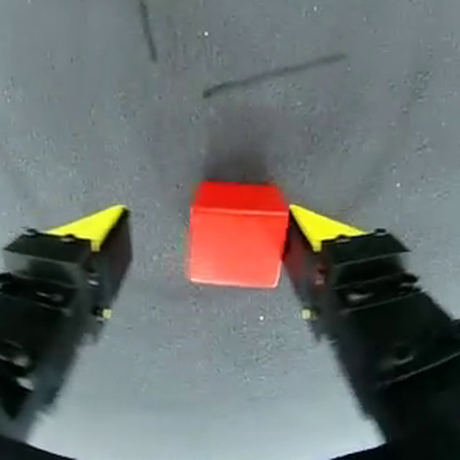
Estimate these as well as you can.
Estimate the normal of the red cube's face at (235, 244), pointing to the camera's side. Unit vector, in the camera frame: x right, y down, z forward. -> (-0.03, 0.45, -0.89)
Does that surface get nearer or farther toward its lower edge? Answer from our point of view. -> farther
